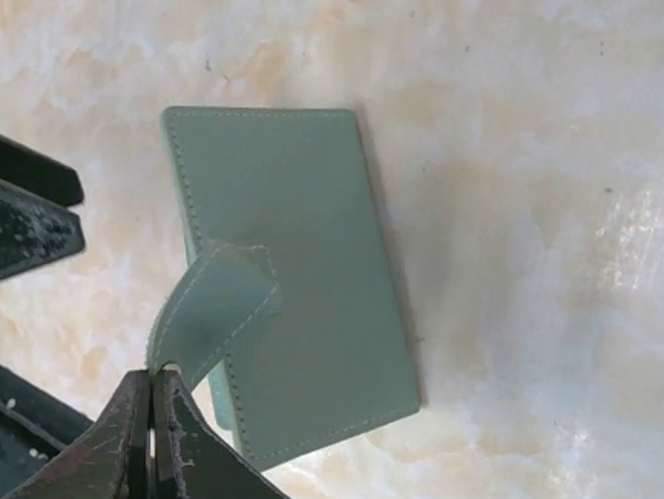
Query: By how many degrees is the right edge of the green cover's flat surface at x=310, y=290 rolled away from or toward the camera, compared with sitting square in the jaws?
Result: Away from the camera by 30 deg.
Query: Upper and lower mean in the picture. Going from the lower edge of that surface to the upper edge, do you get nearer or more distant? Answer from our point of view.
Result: More distant.
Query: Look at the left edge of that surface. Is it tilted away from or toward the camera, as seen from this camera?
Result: Toward the camera.
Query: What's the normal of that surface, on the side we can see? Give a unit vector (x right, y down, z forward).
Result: x=0.69, y=-0.21, z=-0.69
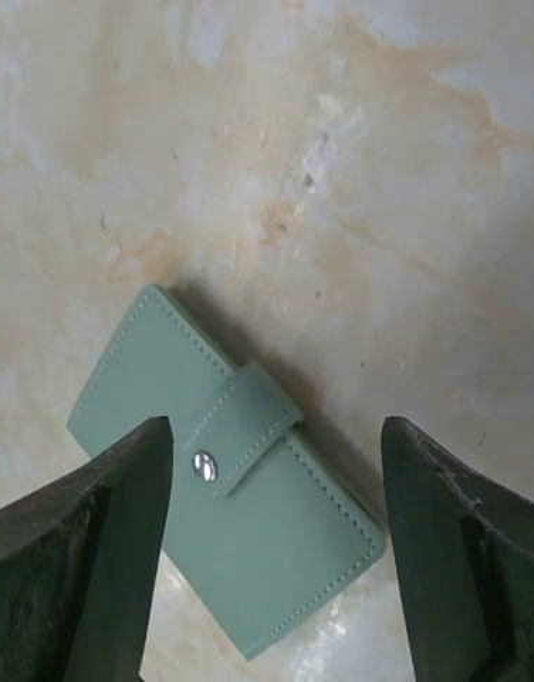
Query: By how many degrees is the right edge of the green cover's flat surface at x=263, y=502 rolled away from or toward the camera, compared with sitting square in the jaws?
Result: Toward the camera by 33 deg.
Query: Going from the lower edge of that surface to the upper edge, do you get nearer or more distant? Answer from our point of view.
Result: Nearer.
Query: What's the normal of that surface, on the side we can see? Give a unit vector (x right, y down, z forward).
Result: x=-0.57, y=0.19, z=-0.80
